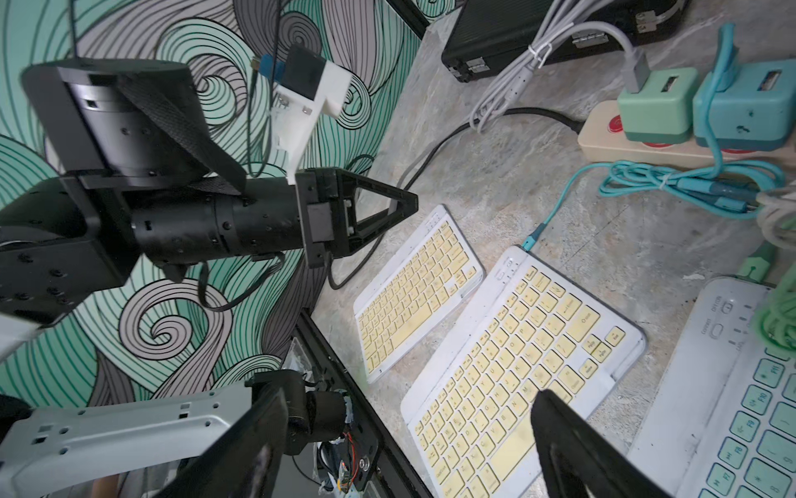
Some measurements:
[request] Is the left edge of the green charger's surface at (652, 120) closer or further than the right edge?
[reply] further
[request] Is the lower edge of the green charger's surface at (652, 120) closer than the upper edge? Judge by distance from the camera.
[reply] no
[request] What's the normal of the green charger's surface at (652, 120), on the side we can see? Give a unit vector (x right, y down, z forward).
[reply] [-0.55, 0.84, 0.02]
